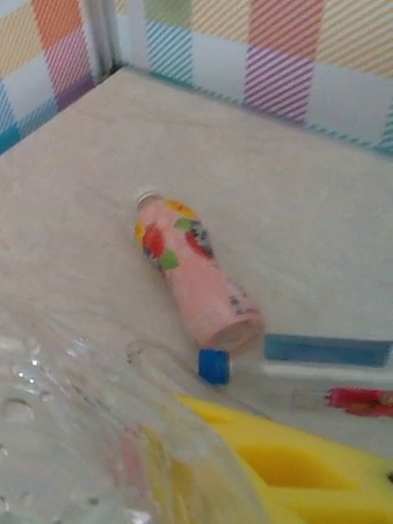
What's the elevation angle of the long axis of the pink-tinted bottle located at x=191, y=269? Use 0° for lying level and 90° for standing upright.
4 degrees

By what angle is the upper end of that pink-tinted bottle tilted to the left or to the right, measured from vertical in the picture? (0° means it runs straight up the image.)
left by 30 degrees

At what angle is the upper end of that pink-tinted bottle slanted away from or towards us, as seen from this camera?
away by 32 degrees

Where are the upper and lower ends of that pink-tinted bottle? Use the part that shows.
x=146, y=192 and x=239, y=352

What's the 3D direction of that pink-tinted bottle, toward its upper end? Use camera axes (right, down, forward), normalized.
(-0.41, -0.75, 0.52)

